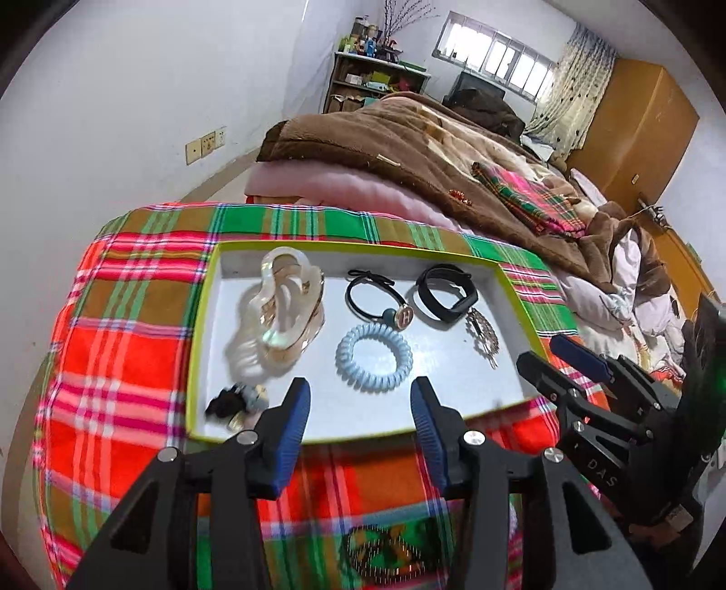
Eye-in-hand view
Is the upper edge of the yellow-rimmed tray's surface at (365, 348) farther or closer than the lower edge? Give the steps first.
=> Normal (right, down, forward): x=0.24, y=-0.62, z=-0.74
Result: Farther.
